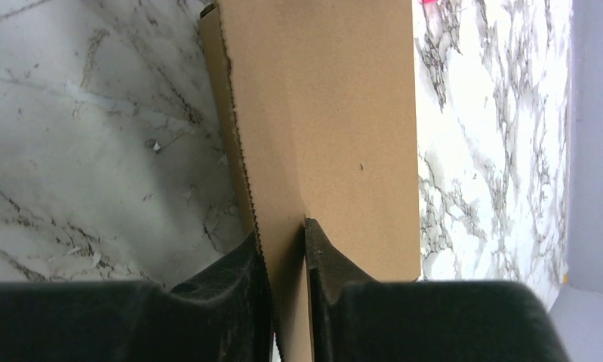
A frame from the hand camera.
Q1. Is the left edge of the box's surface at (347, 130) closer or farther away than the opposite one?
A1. closer

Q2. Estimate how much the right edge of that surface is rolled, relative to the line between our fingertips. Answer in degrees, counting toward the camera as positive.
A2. -41

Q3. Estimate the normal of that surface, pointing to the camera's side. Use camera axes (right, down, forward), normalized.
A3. (0.64, 0.12, -0.76)

